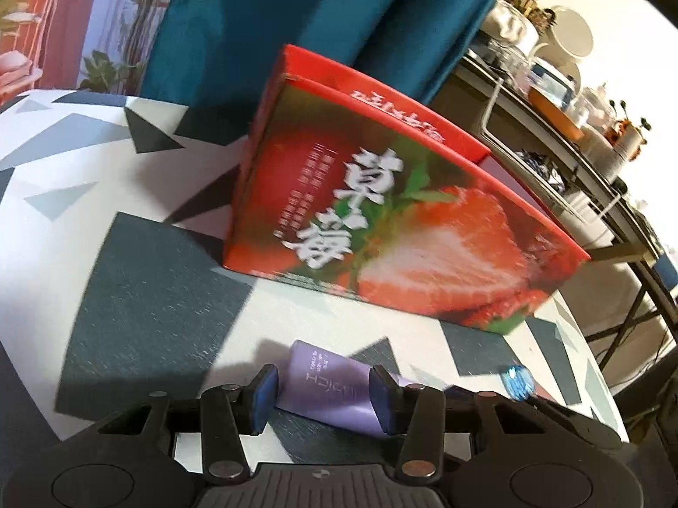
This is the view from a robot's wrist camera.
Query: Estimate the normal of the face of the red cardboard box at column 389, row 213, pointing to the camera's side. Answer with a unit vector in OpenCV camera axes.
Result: [0.13, 0.65, -0.75]
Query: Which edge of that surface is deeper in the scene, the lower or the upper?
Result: the lower edge
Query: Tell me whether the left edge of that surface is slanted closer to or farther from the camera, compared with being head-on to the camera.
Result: closer to the camera
